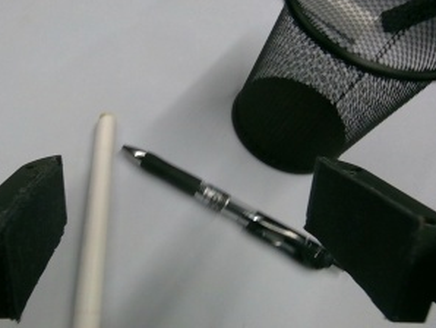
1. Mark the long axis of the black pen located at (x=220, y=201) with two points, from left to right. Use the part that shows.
(x=124, y=146) and (x=332, y=266)
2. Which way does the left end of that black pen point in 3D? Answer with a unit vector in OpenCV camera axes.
[-0.87, -0.49, -0.03]
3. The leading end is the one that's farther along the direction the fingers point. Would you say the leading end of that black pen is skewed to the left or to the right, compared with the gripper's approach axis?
left
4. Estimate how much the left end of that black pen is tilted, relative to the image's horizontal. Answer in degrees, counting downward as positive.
-30
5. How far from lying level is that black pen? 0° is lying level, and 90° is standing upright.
2°
